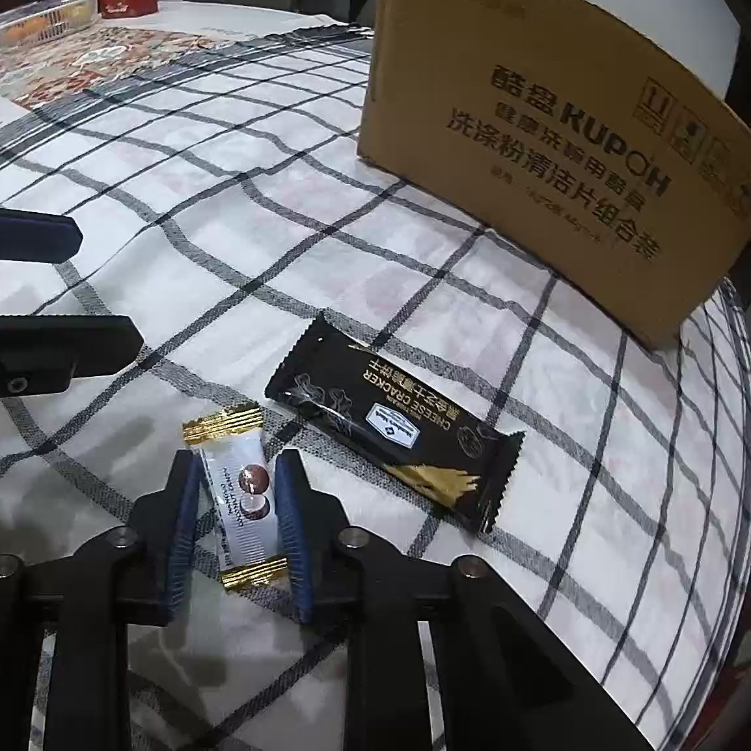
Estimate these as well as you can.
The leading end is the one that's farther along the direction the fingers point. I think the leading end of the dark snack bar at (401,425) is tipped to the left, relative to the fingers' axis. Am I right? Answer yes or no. yes
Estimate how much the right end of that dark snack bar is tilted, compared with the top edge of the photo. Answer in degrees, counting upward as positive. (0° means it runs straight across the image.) -35
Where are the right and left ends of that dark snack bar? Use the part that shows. (509,501) and (290,349)
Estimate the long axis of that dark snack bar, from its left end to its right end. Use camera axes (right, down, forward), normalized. (0.84, 0.54, -0.09)
